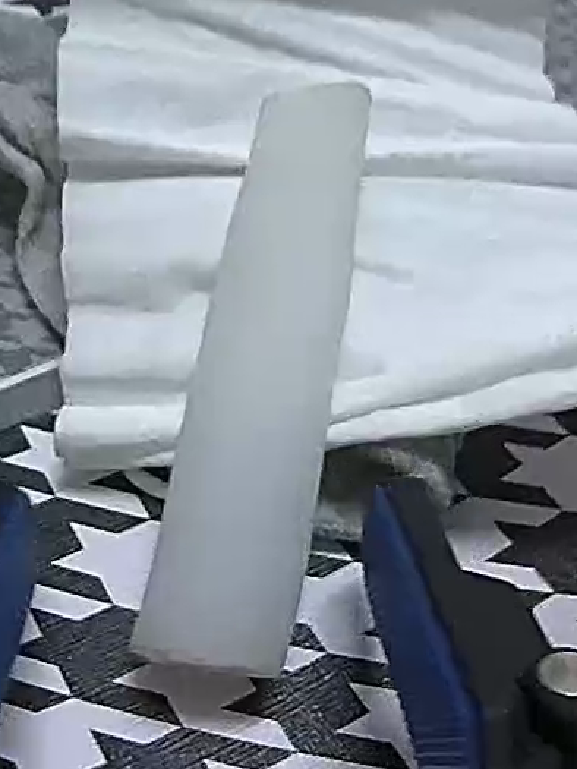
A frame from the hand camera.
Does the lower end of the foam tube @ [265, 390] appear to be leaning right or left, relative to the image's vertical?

left

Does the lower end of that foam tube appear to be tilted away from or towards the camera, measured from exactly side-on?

towards

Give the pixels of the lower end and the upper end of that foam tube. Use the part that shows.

[202, 701] and [321, 77]

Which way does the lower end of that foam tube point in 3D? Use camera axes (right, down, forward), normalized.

x=-0.15, y=0.87, z=-0.48

